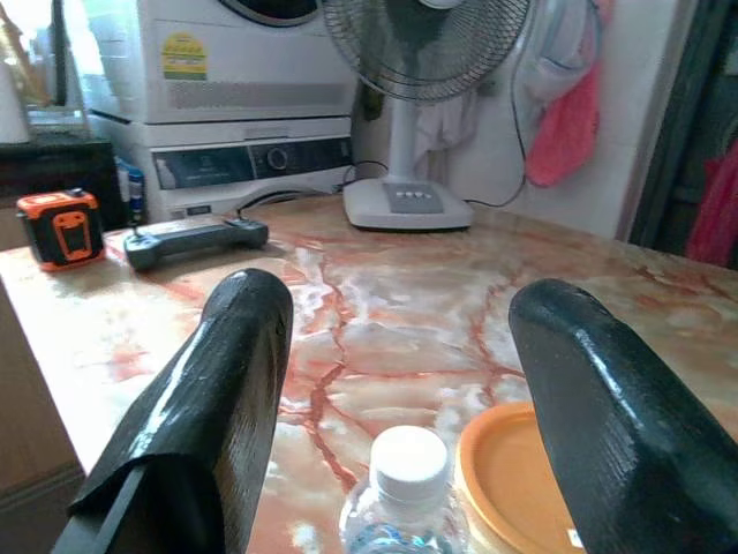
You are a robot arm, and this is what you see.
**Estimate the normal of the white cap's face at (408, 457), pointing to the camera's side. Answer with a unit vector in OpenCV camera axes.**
[-0.07, -0.86, -0.50]

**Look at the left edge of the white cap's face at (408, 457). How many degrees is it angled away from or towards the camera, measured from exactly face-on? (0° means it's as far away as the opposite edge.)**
1° away.

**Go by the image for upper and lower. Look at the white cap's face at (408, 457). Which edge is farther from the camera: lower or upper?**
Upper.

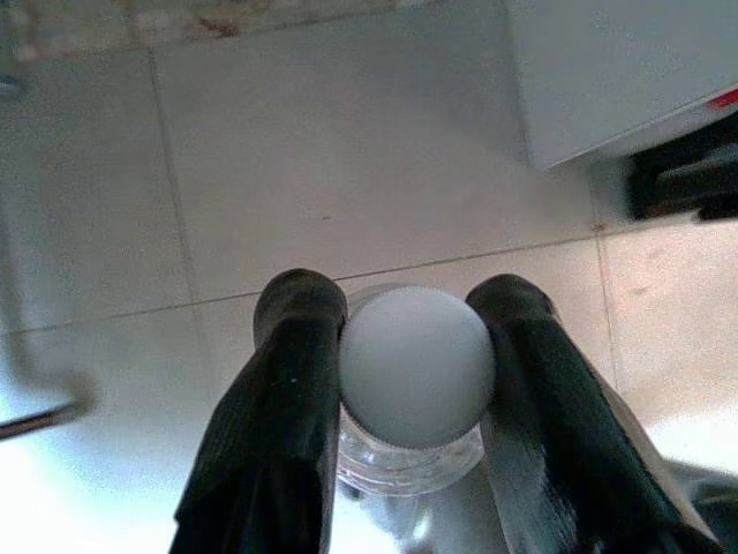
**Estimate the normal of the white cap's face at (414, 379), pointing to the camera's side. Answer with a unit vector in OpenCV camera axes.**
[-0.05, -0.23, -0.97]

